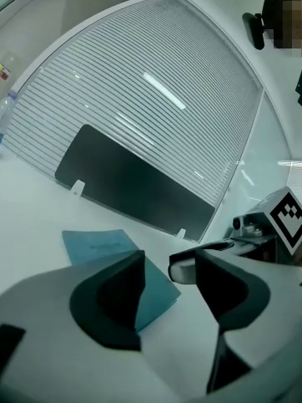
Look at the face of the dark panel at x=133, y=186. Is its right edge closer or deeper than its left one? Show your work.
Normal (right, down, forward): (0.31, 0.26, -0.91)
Result: deeper
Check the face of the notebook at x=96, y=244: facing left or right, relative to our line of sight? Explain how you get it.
Normal (right, down, forward): (0.40, -0.89, -0.22)
Result: right
